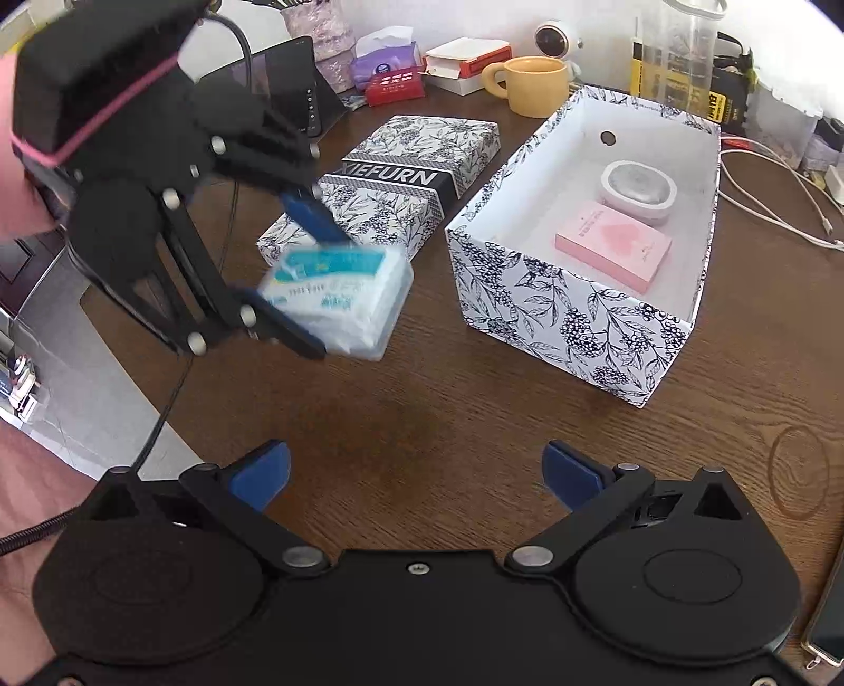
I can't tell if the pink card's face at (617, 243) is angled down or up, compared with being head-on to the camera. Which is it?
Up.
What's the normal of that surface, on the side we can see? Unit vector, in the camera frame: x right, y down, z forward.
(-0.21, -0.50, -0.84)
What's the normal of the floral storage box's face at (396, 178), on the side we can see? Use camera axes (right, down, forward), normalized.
(-0.21, -0.53, -0.82)
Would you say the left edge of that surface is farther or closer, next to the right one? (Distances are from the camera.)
Farther.
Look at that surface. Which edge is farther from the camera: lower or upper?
The upper edge.
